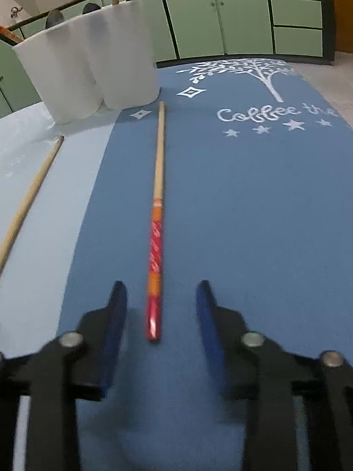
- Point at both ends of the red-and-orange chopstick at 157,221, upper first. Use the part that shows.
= 162,101 and 152,342
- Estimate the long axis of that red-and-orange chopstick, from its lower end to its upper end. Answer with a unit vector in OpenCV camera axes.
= x=-0.01, y=-0.79, z=0.61
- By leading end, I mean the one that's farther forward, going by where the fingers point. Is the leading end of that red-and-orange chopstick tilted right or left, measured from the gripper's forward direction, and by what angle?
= 1 degree right
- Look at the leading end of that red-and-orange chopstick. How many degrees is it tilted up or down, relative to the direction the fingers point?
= 35 degrees up
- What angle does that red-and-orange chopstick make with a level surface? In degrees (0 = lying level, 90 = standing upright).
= 0 degrees
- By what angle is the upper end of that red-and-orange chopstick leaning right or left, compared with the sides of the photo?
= 2 degrees right
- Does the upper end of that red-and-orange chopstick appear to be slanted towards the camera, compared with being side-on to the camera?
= No
